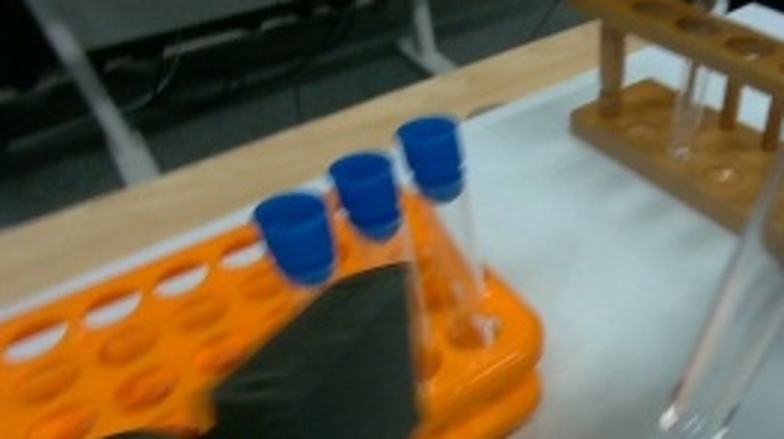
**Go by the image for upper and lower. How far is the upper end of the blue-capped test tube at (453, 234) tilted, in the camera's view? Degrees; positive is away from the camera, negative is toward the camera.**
-41

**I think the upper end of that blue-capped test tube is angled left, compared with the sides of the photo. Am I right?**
yes

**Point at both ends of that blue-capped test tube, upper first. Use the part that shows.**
(430, 116) and (476, 347)

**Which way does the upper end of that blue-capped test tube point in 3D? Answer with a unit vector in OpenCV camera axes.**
(-0.20, -0.77, -0.61)

